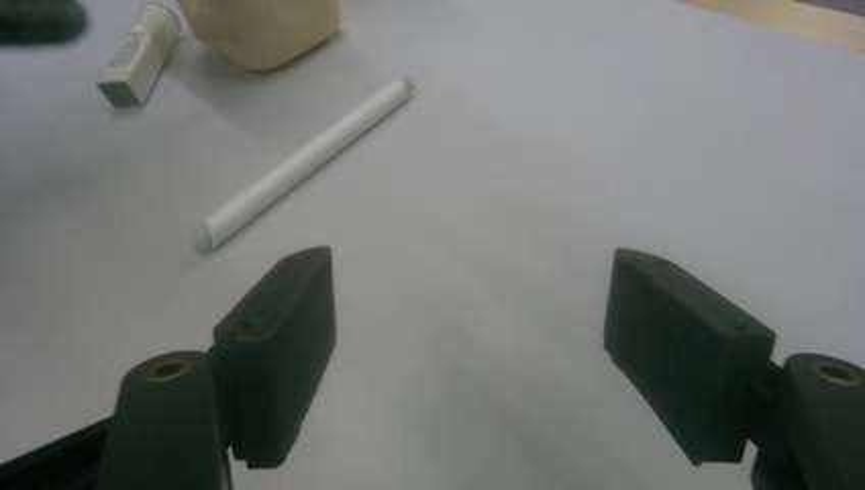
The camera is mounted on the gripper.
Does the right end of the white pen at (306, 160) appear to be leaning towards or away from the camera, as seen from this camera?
away

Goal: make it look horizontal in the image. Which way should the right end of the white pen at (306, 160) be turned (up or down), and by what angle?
turn it 37° down

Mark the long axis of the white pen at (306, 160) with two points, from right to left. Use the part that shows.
(412, 81) and (194, 245)

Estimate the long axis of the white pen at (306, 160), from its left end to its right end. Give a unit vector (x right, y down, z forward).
(0.63, -0.65, 0.43)

